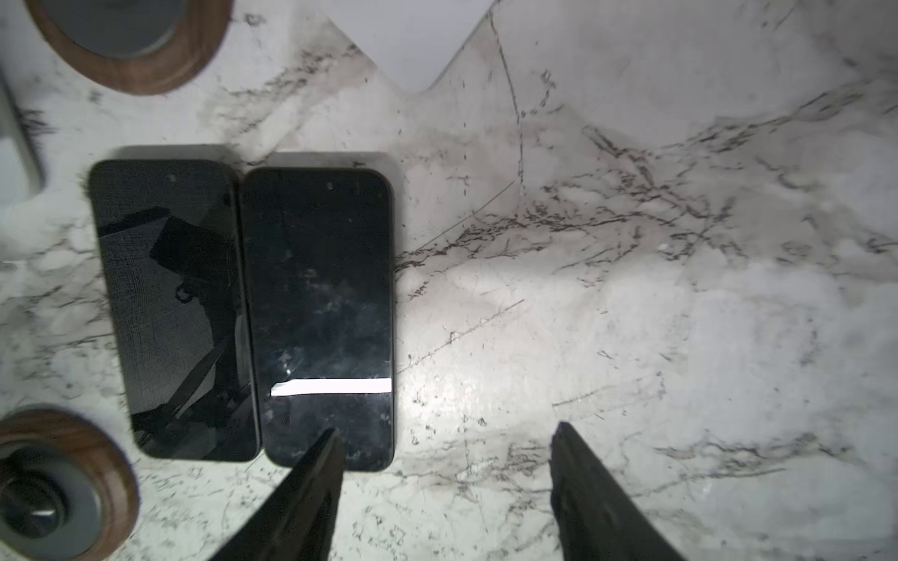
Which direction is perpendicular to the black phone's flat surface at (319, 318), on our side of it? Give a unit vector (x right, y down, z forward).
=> (-0.01, 0.21, -0.98)
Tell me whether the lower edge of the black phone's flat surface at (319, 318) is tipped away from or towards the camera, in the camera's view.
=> away
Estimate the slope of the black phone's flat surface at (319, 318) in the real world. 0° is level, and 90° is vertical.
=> 1 degree
